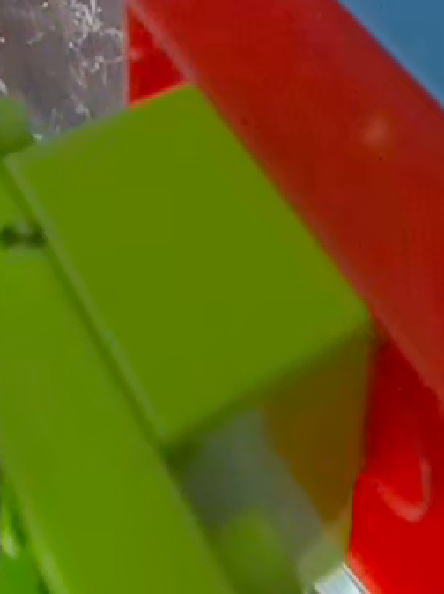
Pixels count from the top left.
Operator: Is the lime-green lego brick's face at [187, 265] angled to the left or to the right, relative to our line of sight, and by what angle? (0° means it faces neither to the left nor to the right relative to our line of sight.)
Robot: Left by 1°
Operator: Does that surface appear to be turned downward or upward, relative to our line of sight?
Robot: Up
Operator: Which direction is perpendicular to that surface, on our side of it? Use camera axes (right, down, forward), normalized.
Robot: (0.01, -0.63, -0.78)
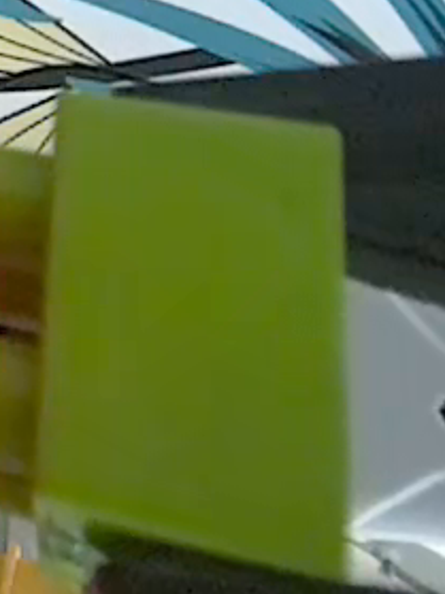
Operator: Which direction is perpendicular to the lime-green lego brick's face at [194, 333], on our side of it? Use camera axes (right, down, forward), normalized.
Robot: (0.26, -0.20, -0.94)
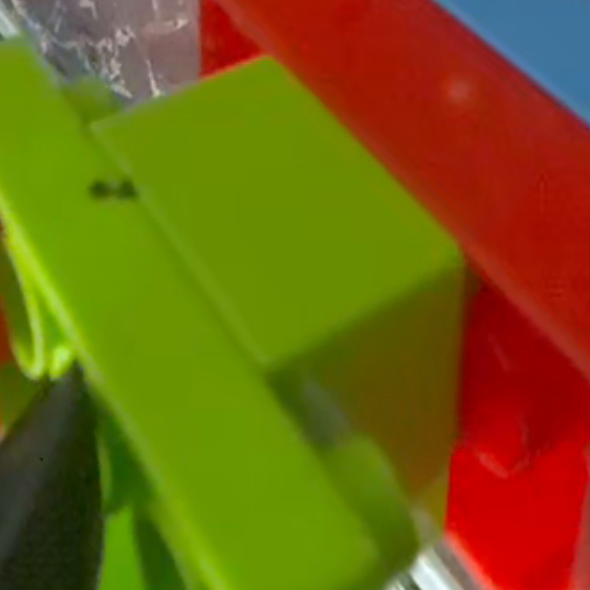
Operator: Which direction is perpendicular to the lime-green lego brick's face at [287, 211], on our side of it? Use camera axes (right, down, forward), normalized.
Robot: (-0.01, -0.70, -0.71)
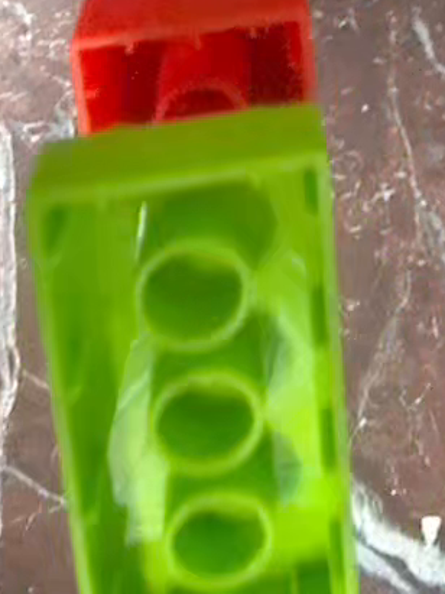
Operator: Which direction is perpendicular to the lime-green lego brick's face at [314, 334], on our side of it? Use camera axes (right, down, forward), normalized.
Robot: (0.01, 0.67, -0.75)
